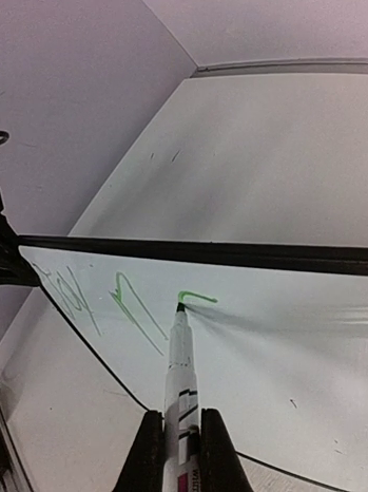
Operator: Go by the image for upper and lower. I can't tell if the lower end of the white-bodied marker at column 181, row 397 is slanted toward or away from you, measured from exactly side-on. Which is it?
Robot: Toward.
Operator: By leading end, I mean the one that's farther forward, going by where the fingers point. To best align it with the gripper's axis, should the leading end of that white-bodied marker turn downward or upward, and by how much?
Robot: Turn it 8 deg up.
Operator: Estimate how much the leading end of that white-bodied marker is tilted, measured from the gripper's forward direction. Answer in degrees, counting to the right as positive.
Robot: 0
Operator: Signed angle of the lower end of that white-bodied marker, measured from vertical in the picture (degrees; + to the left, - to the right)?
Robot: 0
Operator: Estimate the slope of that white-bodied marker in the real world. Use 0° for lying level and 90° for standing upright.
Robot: 27 deg.
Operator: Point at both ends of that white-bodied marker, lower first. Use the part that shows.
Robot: column 180, row 491 and column 181, row 303
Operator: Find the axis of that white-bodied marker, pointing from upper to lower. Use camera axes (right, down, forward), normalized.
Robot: x=0.01, y=0.32, z=-0.95
